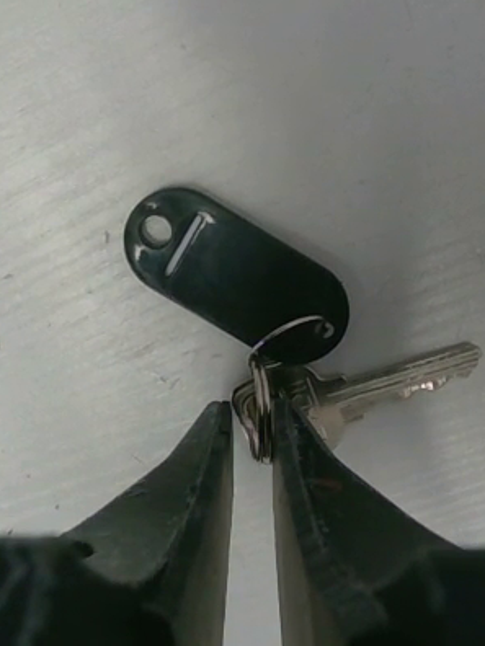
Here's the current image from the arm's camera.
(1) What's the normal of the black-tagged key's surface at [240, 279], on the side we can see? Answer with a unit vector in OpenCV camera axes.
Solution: (-0.08, 0.34, -0.94)
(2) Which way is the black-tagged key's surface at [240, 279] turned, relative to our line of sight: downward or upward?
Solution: Down.
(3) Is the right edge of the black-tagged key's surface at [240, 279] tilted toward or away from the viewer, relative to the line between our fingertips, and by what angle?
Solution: Toward by 3 deg.
